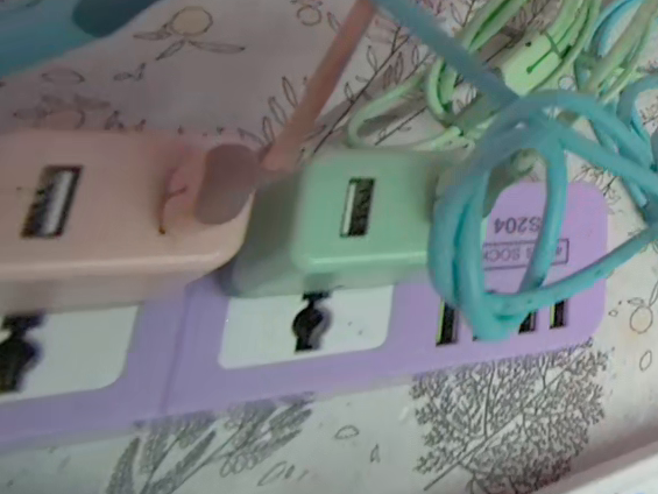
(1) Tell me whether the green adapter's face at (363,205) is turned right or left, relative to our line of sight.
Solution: Right.
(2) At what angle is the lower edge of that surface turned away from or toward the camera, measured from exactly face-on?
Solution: Toward the camera by 7 degrees.
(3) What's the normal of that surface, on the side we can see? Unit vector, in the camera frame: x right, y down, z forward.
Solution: (0.25, -0.09, -0.96)
